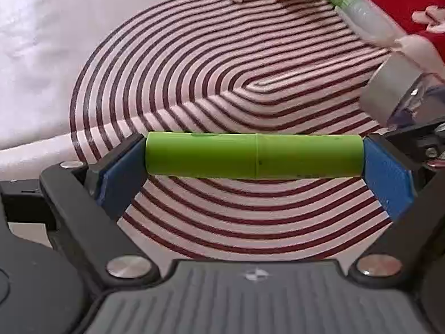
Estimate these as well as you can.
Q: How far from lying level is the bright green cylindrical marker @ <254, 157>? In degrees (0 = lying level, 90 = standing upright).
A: 5°
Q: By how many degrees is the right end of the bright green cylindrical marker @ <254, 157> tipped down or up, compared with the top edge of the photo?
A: 0°
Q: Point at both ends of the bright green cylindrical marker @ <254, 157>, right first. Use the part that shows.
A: <363, 155> and <145, 154>
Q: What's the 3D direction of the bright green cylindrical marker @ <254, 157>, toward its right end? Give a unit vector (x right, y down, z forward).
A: (1.00, 0.01, -0.04)
